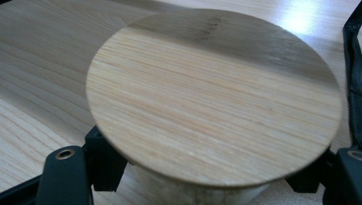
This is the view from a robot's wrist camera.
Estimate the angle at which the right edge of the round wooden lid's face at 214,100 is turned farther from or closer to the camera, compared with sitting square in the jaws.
0°

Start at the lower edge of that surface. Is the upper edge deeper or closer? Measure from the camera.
deeper

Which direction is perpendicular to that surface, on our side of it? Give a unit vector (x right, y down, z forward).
[0.01, -0.61, -0.79]

